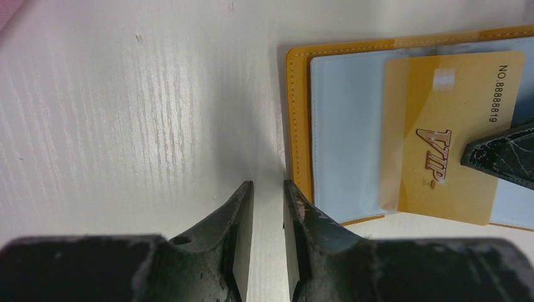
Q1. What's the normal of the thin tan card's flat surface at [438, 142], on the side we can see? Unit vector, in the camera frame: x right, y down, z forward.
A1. [-0.52, 0.31, -0.79]

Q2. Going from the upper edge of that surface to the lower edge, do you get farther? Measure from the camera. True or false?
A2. True.

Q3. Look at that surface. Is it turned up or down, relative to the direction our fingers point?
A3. Up.

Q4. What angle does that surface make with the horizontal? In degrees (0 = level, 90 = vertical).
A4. 40°.

